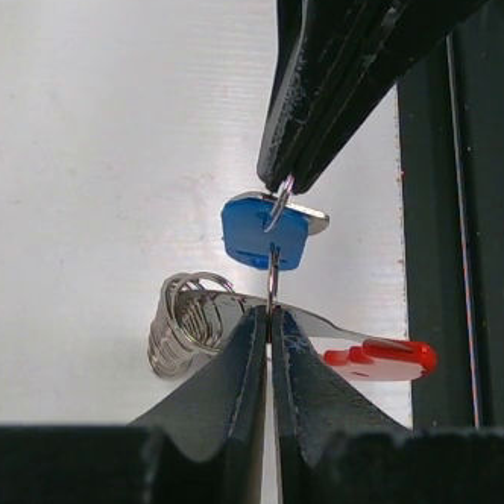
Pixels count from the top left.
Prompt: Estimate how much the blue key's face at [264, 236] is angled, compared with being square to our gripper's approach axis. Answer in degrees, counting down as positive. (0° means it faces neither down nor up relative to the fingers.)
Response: 7

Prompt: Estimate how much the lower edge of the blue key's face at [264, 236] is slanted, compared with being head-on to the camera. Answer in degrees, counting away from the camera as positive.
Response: 56

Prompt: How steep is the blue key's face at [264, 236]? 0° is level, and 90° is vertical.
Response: 75 degrees

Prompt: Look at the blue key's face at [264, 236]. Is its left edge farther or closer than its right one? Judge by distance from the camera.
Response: farther

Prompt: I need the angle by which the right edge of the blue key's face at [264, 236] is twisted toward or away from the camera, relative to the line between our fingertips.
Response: toward by 17 degrees

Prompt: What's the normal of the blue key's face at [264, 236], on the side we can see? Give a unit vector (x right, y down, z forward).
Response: [-0.31, 0.81, -0.50]

